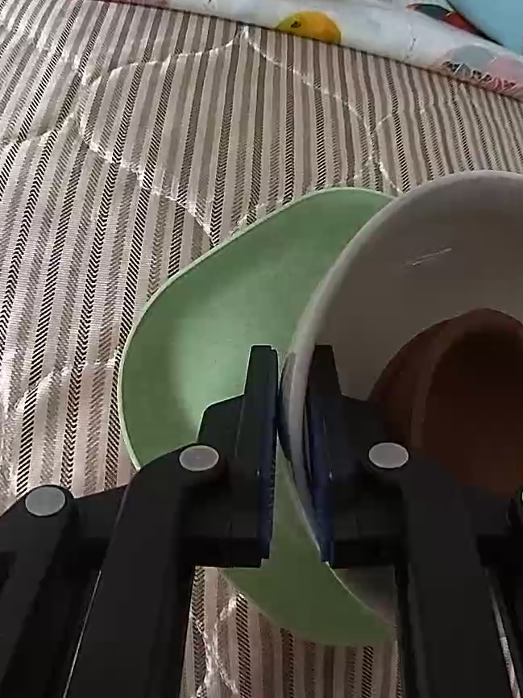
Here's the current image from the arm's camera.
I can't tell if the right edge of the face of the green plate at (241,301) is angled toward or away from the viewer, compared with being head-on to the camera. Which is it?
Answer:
Away from the viewer
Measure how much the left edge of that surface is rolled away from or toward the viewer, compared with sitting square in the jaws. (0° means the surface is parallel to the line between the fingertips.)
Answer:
Toward the viewer by 16 degrees
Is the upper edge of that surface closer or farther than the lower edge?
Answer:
Farther
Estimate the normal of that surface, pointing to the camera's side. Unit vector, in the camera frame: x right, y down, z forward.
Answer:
(0.24, -0.10, -0.97)
